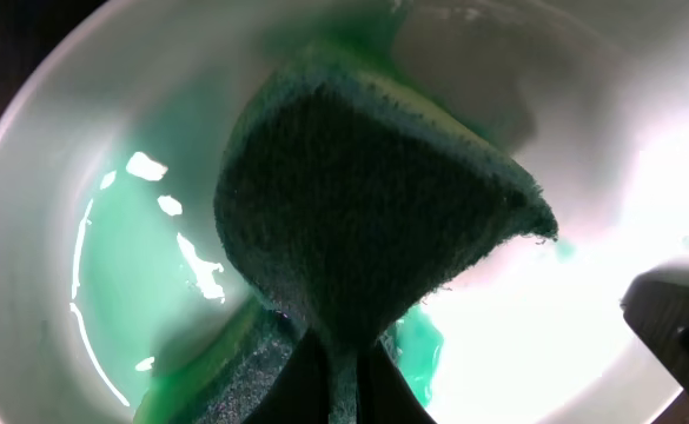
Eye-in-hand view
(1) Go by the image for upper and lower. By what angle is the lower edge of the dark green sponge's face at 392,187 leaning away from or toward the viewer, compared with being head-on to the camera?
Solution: away from the viewer by 2°
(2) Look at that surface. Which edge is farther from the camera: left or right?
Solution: the right edge
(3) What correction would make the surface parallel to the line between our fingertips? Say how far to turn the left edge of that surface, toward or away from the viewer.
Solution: turn it away from the viewer by 10°
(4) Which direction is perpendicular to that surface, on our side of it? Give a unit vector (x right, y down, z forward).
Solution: [0.19, 0.09, -0.98]
